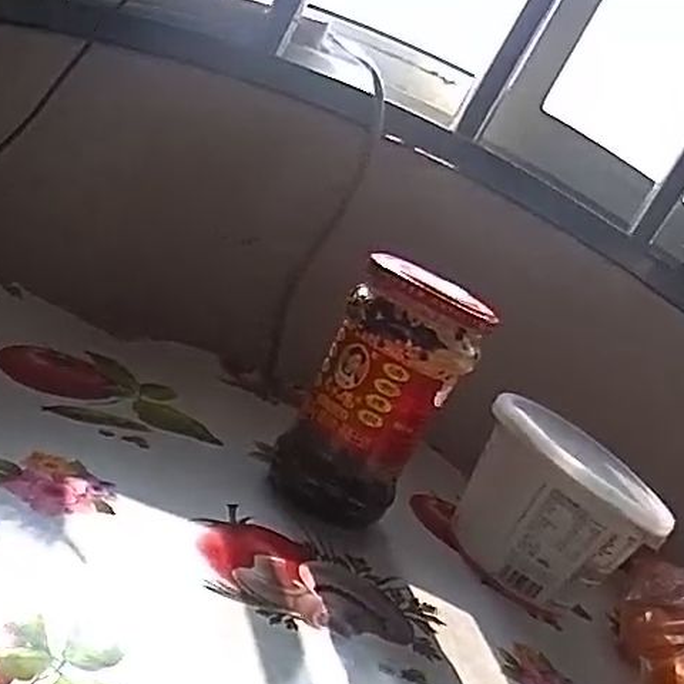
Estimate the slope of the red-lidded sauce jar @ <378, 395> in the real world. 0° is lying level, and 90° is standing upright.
87 deg.

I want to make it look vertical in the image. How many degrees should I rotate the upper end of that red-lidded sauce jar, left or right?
Turn it 26 deg left.

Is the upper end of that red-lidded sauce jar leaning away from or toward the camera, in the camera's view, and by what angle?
15 deg toward the camera.

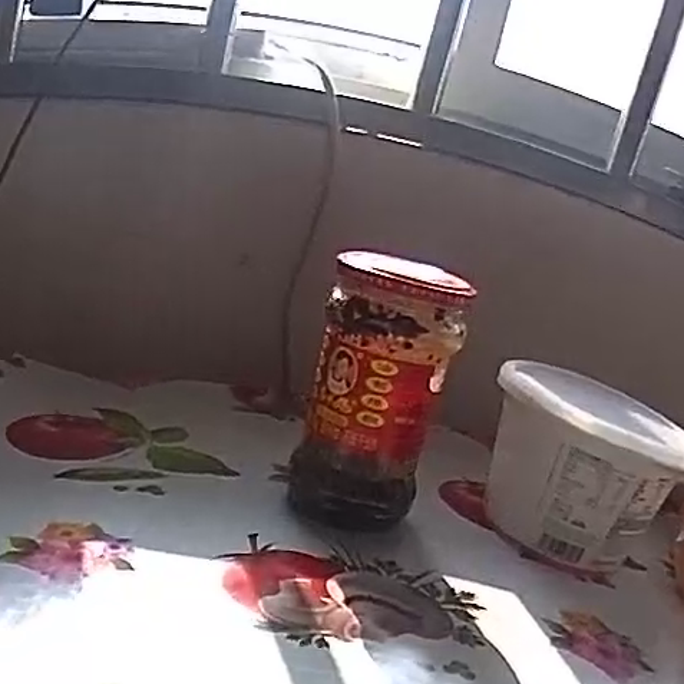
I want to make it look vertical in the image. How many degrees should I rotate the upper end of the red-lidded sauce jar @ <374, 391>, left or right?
Turn it 15 deg left.

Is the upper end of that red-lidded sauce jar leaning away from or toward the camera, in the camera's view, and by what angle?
16 deg toward the camera.

